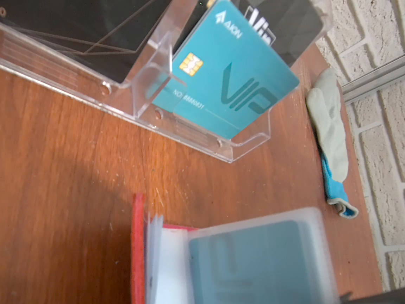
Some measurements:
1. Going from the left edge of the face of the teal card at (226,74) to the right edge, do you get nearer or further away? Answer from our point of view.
Further away
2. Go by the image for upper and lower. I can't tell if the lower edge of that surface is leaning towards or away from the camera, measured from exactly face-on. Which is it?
Away from the camera
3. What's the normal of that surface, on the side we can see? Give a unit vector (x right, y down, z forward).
(0.32, 0.79, -0.53)
